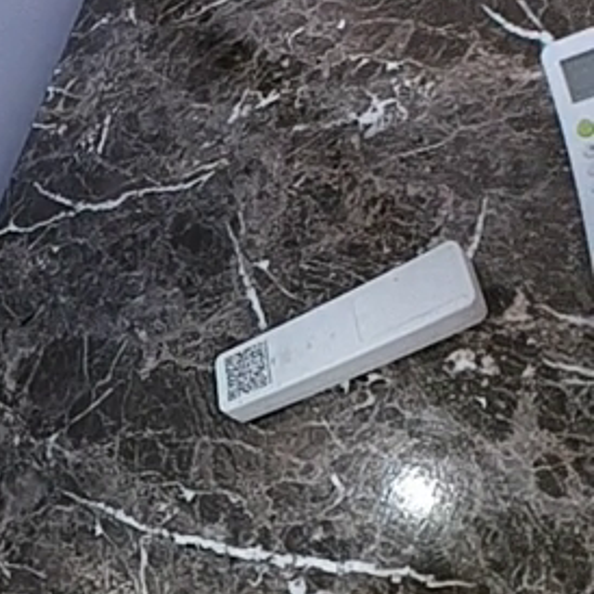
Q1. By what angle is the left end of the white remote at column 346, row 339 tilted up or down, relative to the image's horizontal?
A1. down by 25 degrees

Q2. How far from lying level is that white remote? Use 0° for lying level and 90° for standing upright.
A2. 0 degrees

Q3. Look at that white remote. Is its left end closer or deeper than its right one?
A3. deeper

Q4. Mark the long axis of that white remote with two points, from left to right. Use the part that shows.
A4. column 217, row 398 and column 476, row 276

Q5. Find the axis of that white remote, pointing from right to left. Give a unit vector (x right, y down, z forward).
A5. [-0.83, 0.42, 0.36]

